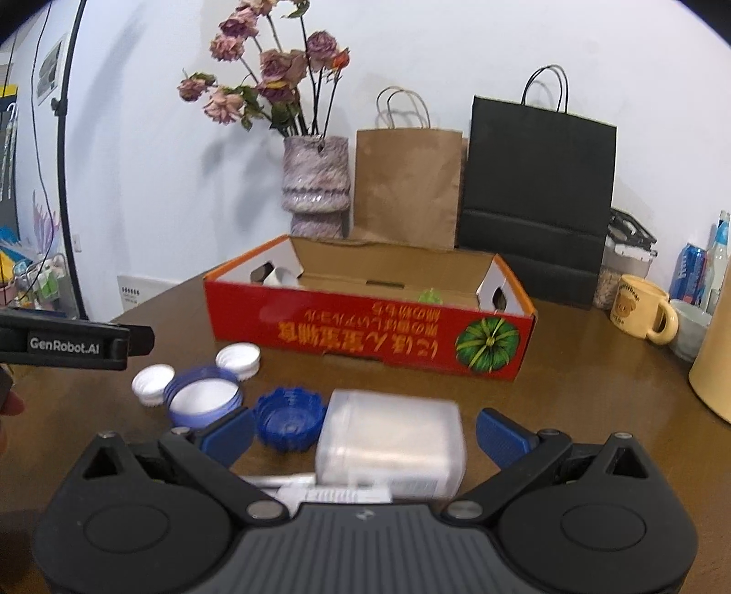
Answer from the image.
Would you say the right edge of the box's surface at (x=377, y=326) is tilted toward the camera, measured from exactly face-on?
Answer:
yes
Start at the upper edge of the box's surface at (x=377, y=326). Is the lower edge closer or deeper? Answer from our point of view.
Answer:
deeper
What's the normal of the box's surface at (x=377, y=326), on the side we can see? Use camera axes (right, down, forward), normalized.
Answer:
[-0.19, 0.40, -0.90]
